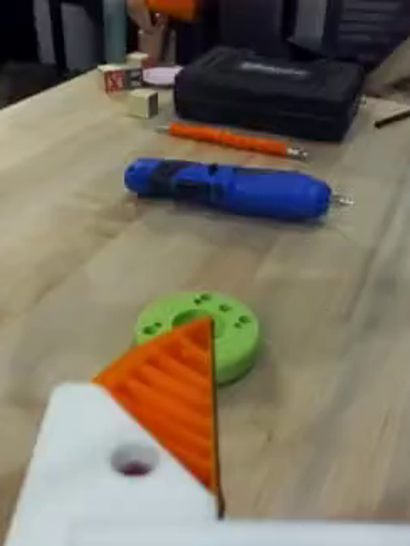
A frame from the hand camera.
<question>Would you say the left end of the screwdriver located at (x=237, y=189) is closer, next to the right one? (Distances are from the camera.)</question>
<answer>no</answer>
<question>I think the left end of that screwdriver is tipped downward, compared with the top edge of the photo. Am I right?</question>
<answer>no</answer>
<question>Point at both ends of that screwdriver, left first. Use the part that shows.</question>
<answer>(x=125, y=172) and (x=350, y=205)</answer>
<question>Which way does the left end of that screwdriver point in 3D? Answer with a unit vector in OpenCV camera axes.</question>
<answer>x=-0.95, y=-0.17, z=0.26</answer>
